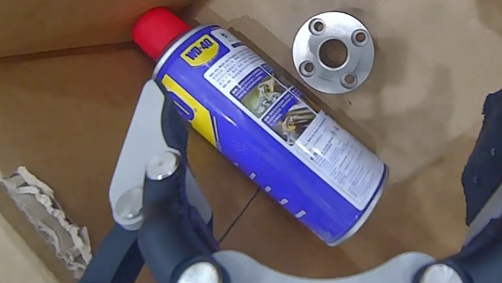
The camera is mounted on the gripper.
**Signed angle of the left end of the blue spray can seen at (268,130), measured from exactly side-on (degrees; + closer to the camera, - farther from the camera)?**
-4

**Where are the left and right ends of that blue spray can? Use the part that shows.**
(169,38) and (366,220)

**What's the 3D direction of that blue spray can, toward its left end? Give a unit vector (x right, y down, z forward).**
(-0.73, -0.68, 0.07)

